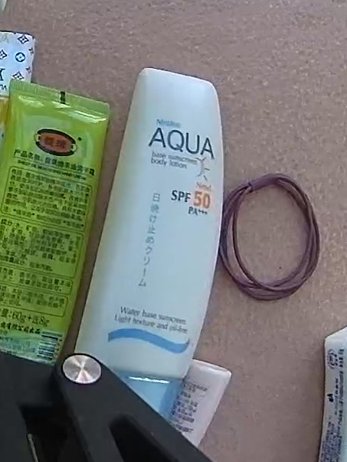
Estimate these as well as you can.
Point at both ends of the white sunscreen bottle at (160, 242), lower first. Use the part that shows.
(118, 410) and (173, 69)
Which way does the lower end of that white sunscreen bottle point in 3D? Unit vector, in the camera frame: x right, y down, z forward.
x=-0.11, y=0.97, z=-0.22
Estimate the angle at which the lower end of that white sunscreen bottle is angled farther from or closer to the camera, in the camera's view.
13 deg closer
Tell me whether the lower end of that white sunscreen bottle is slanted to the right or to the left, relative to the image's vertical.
Left
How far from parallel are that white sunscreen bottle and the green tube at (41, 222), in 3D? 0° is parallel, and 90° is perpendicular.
2 deg
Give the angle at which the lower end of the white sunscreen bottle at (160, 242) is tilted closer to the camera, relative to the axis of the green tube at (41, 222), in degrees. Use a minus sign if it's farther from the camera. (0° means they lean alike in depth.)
2
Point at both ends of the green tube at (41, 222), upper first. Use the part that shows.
(67, 87) and (3, 353)
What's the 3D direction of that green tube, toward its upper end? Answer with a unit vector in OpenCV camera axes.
x=0.14, y=-0.97, z=0.19
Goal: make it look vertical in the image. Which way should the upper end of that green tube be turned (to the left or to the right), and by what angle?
Turn it 13 deg left
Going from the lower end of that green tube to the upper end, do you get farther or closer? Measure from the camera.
Farther
